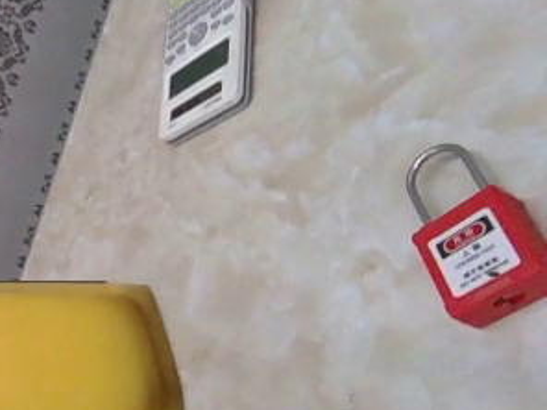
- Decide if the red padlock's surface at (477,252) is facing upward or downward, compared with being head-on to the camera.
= upward
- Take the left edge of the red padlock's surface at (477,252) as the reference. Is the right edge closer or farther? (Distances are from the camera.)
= closer
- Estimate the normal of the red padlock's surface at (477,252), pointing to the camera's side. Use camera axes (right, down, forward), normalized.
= (-0.66, -0.34, -0.67)
